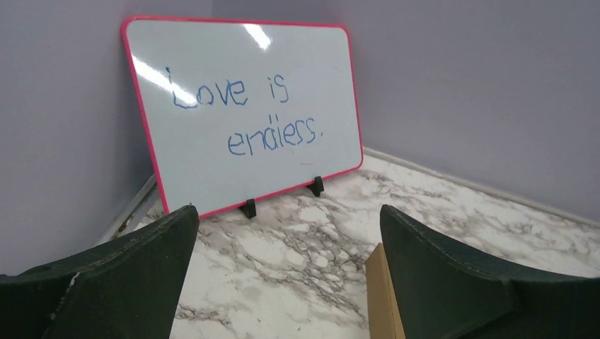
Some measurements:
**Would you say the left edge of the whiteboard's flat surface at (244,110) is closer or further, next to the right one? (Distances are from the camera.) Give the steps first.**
Normal (right, down, forward): (0.57, 0.06, -0.82)
Result: Closer.

